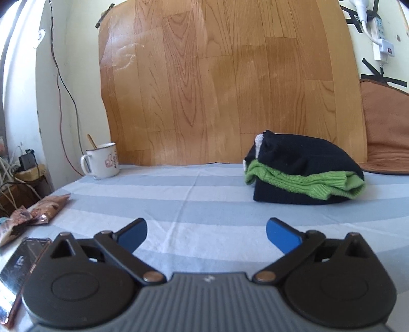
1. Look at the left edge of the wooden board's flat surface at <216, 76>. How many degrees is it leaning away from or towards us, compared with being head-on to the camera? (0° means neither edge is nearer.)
8° away
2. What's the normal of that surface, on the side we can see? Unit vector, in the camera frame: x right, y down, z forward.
(-0.19, 0.35, -0.92)
